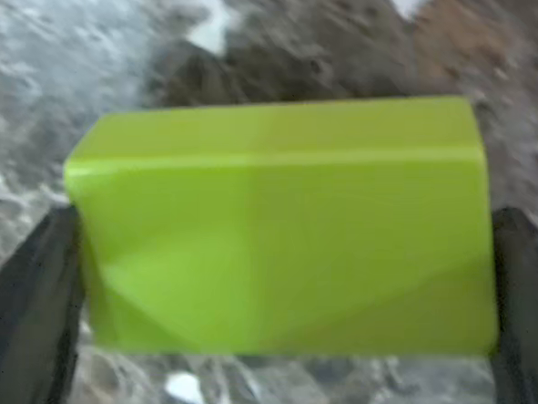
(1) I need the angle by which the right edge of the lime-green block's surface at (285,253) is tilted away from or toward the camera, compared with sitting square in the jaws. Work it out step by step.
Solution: Normal (right, down, forward): [-0.14, 0.58, -0.80]
Line between the fingertips: [1.00, 0.01, -0.02]
Result: 6 degrees toward the camera
